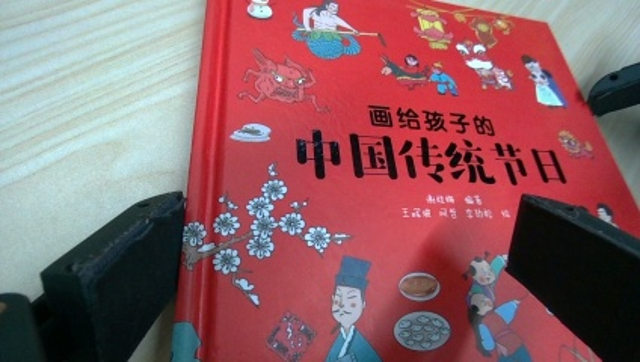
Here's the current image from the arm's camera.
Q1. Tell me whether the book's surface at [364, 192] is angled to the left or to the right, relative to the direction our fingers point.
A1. Right.

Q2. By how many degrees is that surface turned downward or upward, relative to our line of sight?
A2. 24° up.

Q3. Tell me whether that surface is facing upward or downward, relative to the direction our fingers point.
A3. Up.

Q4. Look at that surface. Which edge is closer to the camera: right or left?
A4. Left.

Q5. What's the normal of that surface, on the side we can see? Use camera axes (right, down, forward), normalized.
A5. x=0.22, y=-0.41, z=-0.89

